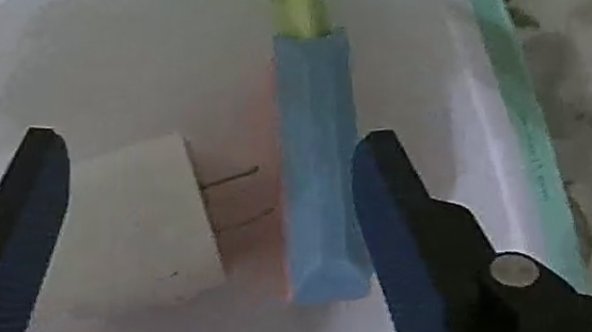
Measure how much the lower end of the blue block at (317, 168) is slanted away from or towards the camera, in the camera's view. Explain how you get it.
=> Ends: lower (318, 303); upper (313, 31)
Axis, upper to lower (right, down, forward): (0.02, 0.99, -0.15)
Result: 9 degrees towards.
